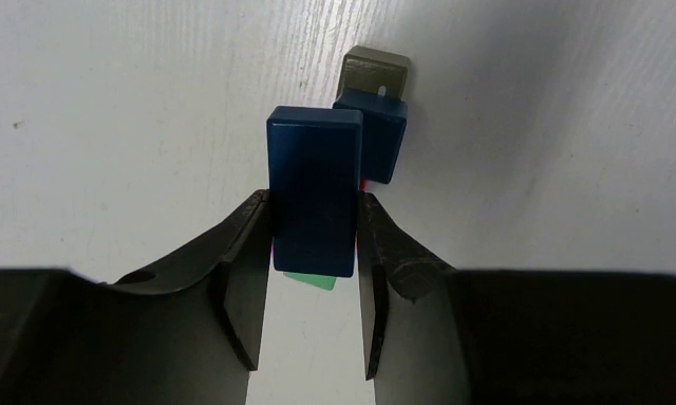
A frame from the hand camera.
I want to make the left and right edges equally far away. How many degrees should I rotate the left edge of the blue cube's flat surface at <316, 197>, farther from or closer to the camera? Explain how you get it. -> Normal (right, down, forward): (-0.09, 0.52, -0.85)
Result: turn it closer to the camera by 9°
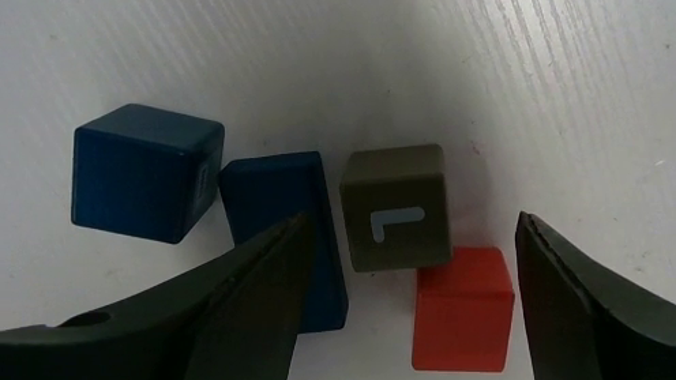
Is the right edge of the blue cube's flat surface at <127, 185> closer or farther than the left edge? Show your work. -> Normal (right, down, forward): (-0.12, 0.33, -0.94)
Result: closer
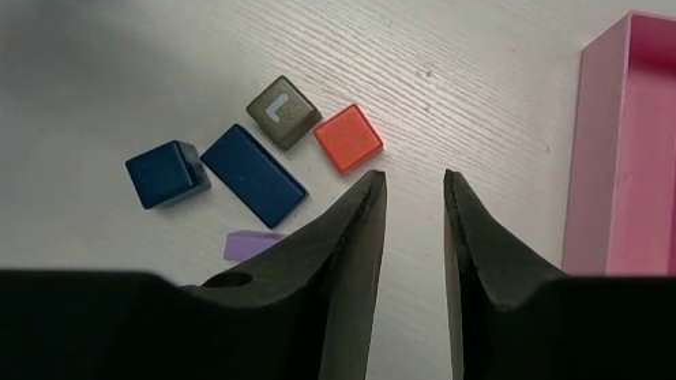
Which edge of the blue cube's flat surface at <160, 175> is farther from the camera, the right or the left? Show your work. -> Normal (right, down, forward): (-0.10, -0.02, -1.00)
Result: the left edge
